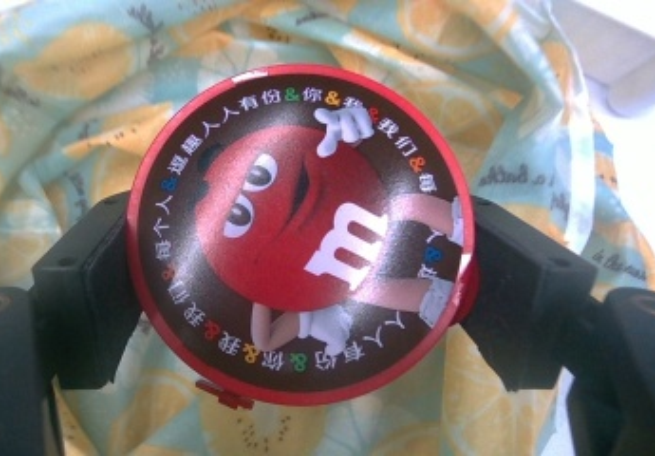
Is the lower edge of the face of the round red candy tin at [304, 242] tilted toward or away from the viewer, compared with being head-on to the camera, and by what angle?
toward the viewer by 4 degrees
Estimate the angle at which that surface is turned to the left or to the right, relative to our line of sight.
to the right by 2 degrees
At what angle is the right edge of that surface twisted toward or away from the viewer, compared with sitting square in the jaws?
toward the viewer by 4 degrees
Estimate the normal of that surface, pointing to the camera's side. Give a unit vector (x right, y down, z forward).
x=0.08, y=-0.10, z=-0.99
